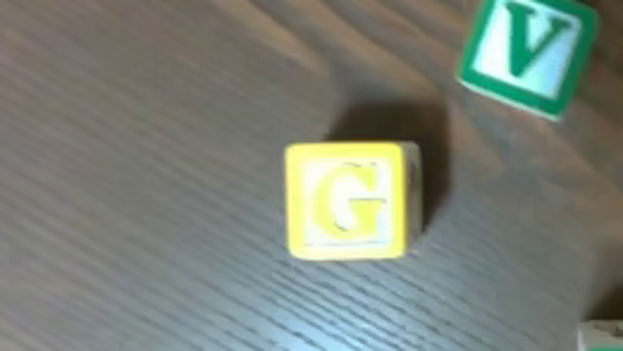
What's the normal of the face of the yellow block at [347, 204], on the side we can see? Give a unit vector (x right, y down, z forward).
x=-0.25, y=0.05, z=-0.97
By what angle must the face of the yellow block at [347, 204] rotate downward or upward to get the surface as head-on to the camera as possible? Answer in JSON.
{"turn": "up", "degrees": 5}
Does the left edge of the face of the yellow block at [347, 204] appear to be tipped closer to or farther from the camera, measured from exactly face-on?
Farther
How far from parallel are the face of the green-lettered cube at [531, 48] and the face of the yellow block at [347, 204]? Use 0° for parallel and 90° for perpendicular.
1°
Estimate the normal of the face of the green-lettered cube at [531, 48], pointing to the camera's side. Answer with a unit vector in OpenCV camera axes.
x=-0.27, y=0.03, z=-0.96
